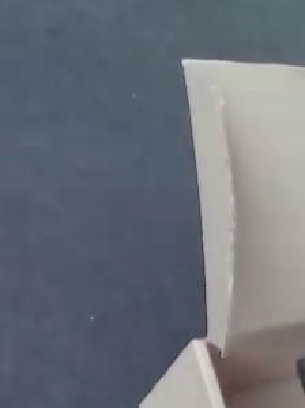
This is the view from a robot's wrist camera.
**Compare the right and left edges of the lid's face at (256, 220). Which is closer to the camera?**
the left edge

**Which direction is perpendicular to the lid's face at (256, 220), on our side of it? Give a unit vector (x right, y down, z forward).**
[0.42, 0.00, -0.91]

